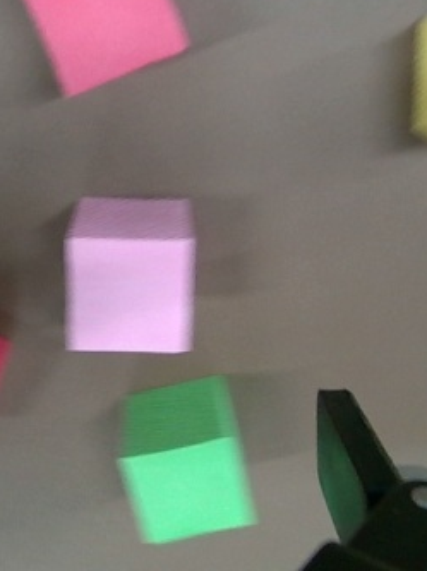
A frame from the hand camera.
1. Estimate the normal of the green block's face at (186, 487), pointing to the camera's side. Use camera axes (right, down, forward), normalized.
(0.05, 0.42, -0.91)
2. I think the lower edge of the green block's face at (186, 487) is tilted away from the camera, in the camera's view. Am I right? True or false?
true
